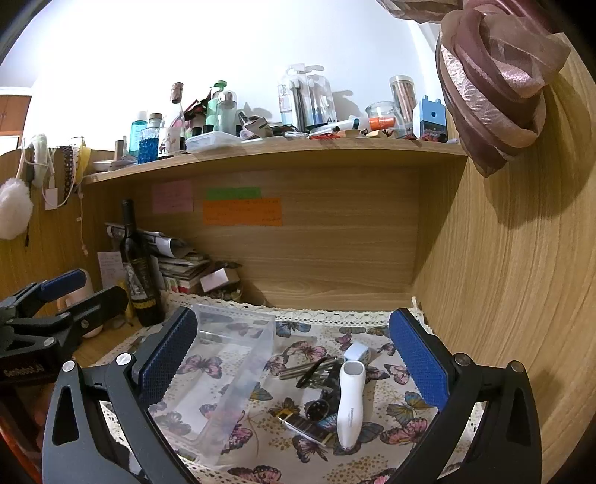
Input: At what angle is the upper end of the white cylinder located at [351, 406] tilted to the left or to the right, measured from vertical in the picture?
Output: Right by 4°.
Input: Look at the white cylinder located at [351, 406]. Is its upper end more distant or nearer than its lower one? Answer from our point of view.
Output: More distant.
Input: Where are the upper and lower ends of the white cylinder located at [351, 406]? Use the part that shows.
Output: [353, 360] and [347, 450]
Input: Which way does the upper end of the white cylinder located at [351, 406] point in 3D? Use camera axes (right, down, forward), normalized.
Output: (0.19, -0.33, 0.92)
